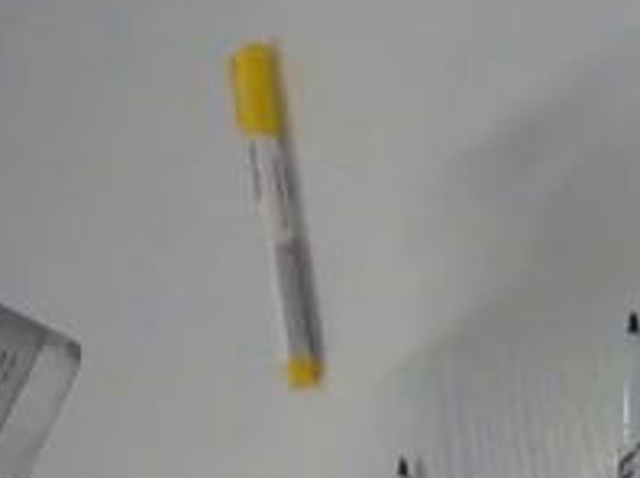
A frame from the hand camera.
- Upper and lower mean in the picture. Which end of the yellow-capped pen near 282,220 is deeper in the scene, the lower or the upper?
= upper
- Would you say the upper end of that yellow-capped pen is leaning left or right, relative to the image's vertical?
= left
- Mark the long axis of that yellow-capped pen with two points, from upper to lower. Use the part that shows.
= 250,43 and 314,388
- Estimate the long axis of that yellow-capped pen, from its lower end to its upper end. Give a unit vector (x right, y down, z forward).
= [-0.14, -0.87, 0.48]
